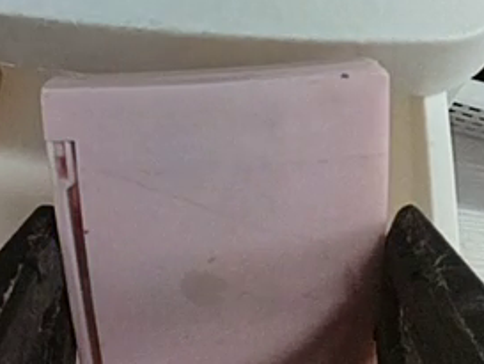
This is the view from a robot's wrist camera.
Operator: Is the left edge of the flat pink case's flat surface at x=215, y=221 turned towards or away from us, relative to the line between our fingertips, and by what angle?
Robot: 5° towards us
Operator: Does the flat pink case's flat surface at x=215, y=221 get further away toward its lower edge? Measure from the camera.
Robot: Yep
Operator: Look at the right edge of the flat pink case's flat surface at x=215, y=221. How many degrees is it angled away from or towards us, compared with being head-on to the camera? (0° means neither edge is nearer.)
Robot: 3° away from us
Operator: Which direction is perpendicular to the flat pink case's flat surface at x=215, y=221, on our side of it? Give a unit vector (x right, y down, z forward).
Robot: [0.10, 0.32, -0.94]
